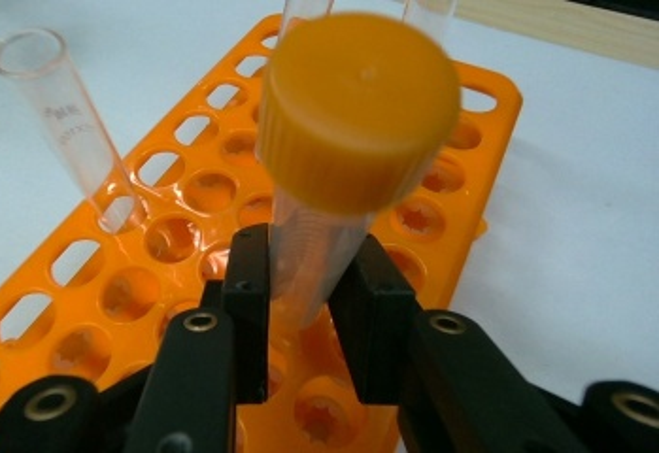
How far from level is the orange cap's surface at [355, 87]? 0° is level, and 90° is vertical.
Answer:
11°
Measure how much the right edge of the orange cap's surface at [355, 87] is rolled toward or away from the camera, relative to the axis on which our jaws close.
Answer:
away by 2°
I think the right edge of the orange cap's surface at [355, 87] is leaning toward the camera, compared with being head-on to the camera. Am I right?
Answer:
no
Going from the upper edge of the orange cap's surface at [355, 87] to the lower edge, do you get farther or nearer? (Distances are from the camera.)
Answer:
nearer
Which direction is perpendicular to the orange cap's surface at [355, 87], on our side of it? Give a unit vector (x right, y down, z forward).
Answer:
(0.20, -0.37, -0.91)
